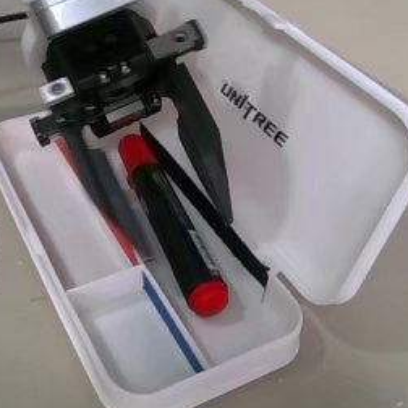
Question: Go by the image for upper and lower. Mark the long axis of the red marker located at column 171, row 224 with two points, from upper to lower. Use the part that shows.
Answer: column 126, row 136 and column 216, row 313

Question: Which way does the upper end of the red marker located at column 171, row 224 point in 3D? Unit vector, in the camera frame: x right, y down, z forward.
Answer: [-0.37, -0.64, 0.68]

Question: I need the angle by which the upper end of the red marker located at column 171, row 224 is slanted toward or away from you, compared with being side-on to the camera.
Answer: Away by 44°.

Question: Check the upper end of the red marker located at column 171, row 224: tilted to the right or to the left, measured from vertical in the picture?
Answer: Left.

